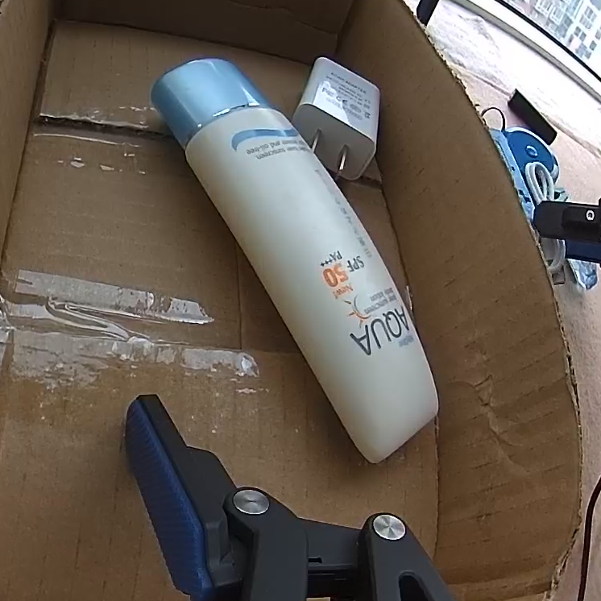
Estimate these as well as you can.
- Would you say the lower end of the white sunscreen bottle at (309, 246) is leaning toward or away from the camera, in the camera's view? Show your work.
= Ends: lower (407, 446); upper (177, 64)
Axis, upper to lower (right, down, forward): (0.50, 0.85, -0.13)
Result: toward
